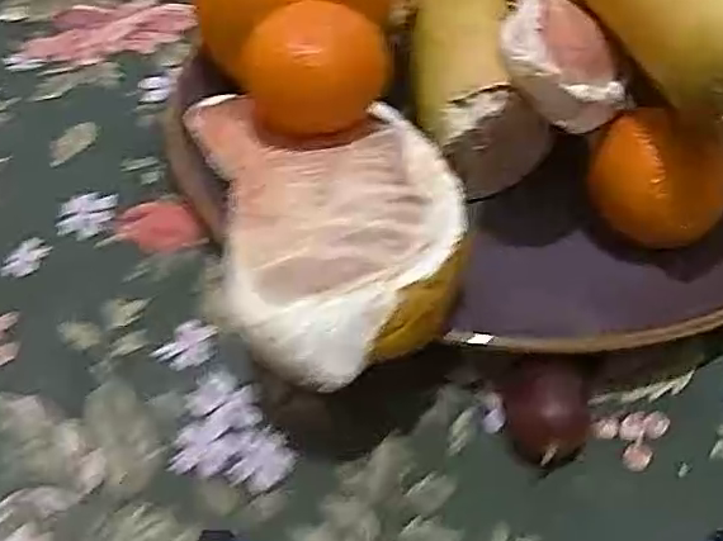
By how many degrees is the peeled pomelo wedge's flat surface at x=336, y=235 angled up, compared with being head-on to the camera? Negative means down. 56
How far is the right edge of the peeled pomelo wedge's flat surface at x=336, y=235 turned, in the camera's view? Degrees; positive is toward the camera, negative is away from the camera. 5
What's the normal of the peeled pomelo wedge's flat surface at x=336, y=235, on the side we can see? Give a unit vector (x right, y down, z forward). [-0.04, -0.80, -0.60]
